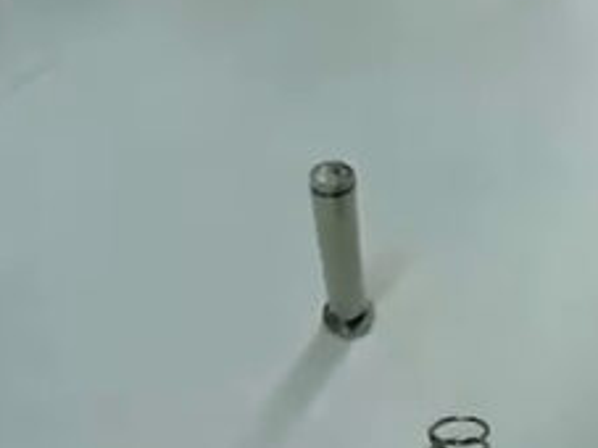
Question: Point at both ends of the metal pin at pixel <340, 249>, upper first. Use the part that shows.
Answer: <330, 161> and <352, 337>

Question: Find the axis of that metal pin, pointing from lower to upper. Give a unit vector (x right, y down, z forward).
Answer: x=-0.14, y=-0.74, z=-0.65

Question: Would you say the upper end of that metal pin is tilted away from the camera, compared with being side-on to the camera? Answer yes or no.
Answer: no

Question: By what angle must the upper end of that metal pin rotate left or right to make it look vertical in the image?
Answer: turn it 7 deg right

